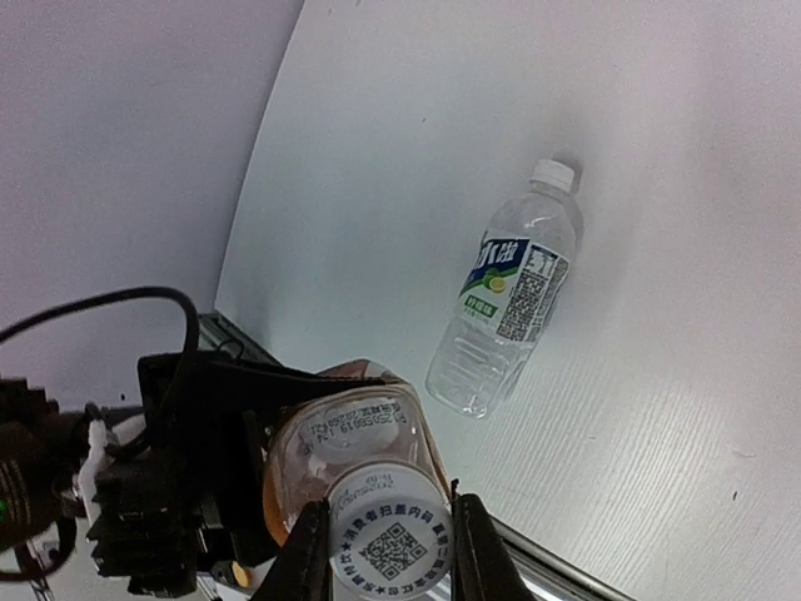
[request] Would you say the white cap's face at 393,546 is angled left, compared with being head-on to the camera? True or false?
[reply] false
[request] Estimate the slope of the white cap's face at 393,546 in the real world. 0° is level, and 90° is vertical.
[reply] 47 degrees
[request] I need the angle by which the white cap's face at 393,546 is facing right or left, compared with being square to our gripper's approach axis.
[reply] right by 8 degrees
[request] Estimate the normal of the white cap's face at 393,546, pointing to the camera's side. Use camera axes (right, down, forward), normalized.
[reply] x=0.14, y=-0.08, z=-0.99
